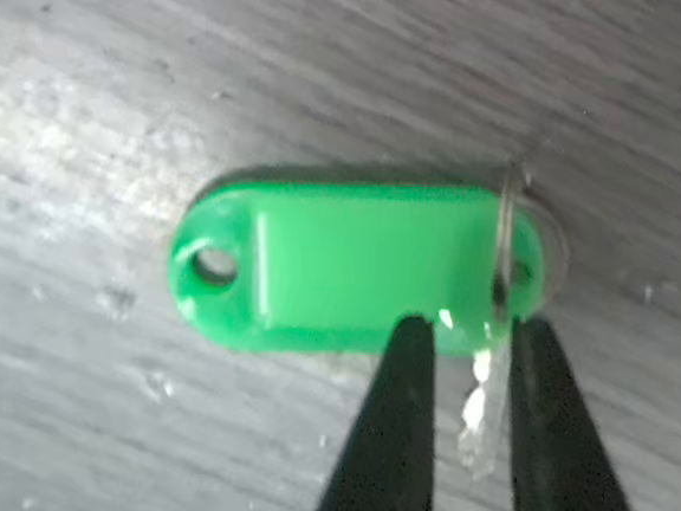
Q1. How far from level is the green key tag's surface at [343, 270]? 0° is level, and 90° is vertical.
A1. 3°.

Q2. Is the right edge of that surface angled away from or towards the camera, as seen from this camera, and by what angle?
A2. 7° towards.

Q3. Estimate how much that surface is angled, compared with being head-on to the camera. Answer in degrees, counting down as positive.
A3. 31

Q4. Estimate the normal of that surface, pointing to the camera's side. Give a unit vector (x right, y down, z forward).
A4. x=-0.10, y=0.50, z=-0.86

